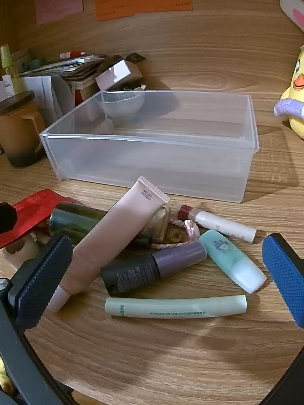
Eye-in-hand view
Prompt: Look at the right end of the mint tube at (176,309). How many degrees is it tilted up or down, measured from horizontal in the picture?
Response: Up by 1°

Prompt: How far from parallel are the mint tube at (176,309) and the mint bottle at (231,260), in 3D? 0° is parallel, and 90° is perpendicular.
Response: 54°

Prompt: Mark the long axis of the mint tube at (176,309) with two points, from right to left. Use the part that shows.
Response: (247,303) and (105,306)

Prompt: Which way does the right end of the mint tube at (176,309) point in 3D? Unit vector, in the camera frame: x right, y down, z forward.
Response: [0.99, -0.03, -0.14]

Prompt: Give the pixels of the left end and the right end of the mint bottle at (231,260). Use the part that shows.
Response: (202,234) and (260,287)

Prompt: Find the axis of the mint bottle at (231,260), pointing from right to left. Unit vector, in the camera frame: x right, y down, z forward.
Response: [-0.51, -0.55, 0.66]

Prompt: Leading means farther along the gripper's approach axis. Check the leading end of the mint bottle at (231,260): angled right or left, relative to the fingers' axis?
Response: Left

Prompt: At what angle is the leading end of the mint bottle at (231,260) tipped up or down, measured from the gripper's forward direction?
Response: Up by 18°

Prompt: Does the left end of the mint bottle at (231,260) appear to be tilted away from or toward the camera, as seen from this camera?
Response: Away

